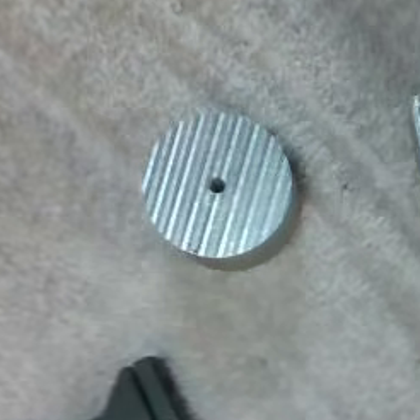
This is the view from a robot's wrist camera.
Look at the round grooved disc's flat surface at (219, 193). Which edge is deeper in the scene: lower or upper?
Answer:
the upper edge
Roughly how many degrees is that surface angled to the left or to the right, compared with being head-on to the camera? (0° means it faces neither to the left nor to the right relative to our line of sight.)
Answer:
to the left by 10 degrees
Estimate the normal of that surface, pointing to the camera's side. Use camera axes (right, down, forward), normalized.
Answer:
(-0.18, -0.20, -0.96)
